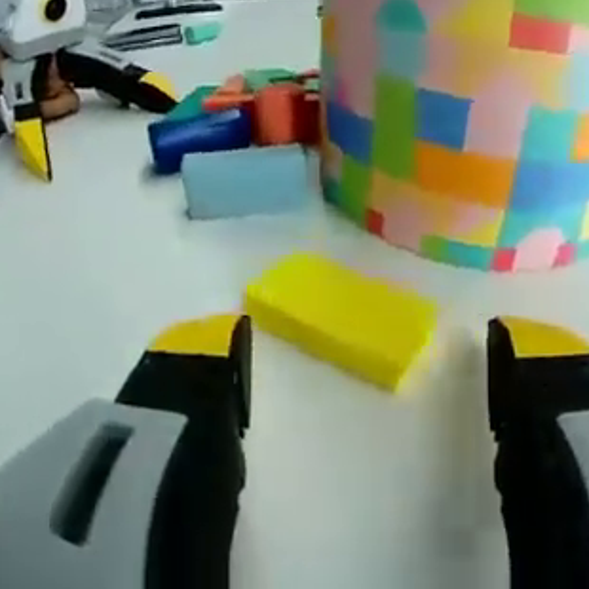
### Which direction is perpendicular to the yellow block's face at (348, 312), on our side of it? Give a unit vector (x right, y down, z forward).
(-0.08, -0.67, -0.74)

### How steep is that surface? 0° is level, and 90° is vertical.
2 degrees

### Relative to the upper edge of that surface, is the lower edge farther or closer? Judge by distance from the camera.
Closer

